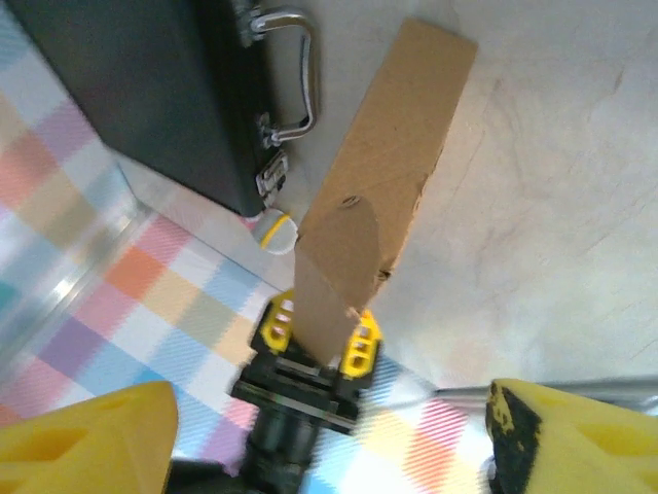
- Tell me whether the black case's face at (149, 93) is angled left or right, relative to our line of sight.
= left
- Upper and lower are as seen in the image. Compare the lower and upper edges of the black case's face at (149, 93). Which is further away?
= the lower edge
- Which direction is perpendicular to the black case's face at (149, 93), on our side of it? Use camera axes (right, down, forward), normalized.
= (-0.49, 0.78, -0.40)
